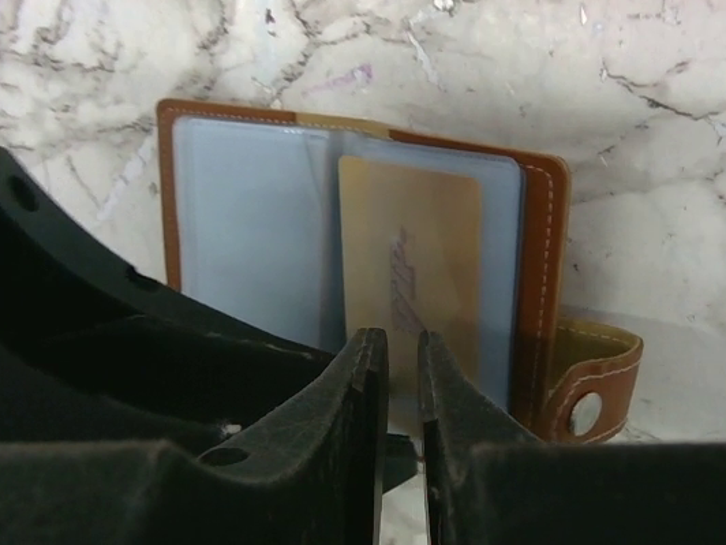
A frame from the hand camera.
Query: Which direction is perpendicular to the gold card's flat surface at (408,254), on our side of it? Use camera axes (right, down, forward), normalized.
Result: (-0.55, 0.28, -0.78)
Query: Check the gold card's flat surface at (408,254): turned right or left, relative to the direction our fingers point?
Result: left
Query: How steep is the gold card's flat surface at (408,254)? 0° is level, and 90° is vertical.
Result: 4 degrees
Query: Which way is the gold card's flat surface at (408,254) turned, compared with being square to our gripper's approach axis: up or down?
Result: up
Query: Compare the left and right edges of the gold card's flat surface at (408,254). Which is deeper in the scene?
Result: left
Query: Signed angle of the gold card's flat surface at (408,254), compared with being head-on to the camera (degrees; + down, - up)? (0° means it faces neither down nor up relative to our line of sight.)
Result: 17
